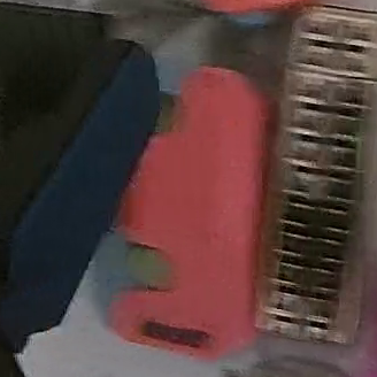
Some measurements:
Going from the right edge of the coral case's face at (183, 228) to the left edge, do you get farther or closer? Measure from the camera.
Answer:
Farther
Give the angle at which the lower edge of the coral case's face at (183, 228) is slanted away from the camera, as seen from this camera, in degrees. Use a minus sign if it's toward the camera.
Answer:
6
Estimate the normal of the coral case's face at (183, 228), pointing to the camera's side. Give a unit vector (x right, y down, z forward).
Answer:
[-0.40, 0.05, -0.92]
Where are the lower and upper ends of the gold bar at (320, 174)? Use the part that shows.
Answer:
(301, 342) and (341, 5)
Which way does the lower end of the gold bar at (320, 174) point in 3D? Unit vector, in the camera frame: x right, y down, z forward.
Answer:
[-0.14, 0.98, 0.14]
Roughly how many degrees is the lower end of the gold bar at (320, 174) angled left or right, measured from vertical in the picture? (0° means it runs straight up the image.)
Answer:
7 degrees left
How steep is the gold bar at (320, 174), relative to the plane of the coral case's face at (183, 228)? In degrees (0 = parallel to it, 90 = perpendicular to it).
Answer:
1 degree
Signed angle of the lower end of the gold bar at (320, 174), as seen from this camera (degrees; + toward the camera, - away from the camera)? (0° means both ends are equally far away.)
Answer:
-6
